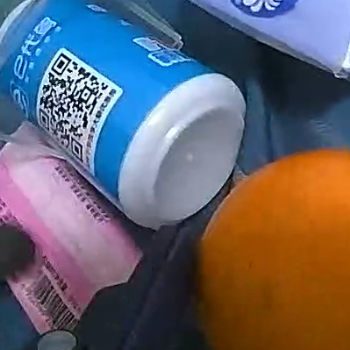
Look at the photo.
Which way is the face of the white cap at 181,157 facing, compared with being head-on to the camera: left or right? Right.
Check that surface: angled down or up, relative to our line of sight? Down.
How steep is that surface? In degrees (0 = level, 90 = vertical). 81 degrees.
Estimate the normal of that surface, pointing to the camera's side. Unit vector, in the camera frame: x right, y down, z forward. x=0.59, y=0.47, z=-0.66
